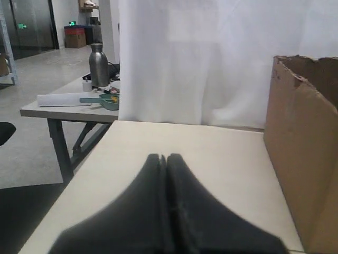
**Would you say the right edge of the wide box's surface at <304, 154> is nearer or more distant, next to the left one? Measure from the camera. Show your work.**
Normal (right, down, forward): (-0.99, -0.07, 0.14)
Result: nearer

